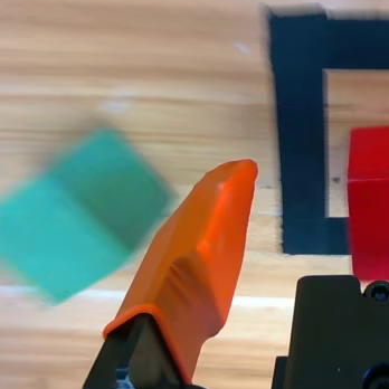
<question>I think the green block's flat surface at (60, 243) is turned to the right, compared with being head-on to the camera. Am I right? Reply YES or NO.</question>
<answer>NO</answer>
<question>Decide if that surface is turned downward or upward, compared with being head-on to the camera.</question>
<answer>down</answer>
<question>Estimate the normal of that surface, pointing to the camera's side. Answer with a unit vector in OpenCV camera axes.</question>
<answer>[-0.33, 0.50, -0.80]</answer>
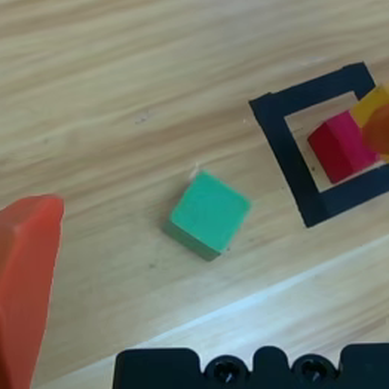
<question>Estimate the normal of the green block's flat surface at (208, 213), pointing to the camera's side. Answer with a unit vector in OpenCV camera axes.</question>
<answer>[0.14, -0.24, -0.96]</answer>
